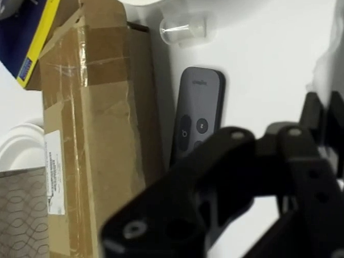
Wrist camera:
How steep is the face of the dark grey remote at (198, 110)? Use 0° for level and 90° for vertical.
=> 1°
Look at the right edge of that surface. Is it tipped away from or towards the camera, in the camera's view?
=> Towards
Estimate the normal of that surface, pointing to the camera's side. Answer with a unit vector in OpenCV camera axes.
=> x=-0.70, y=0.02, z=-0.71
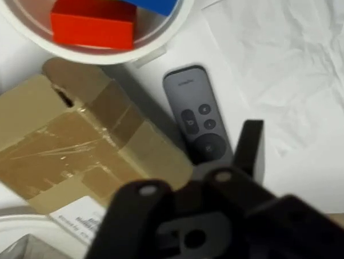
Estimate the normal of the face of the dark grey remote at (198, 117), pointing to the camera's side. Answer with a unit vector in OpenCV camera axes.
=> x=0.00, y=0.48, z=-0.88
